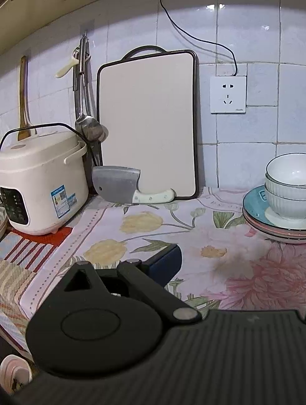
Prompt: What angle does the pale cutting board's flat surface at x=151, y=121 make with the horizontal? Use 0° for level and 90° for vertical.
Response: 81°

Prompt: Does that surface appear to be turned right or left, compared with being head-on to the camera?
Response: Left

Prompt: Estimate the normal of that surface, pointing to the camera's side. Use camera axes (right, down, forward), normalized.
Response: x=-0.35, y=0.34, z=-0.87

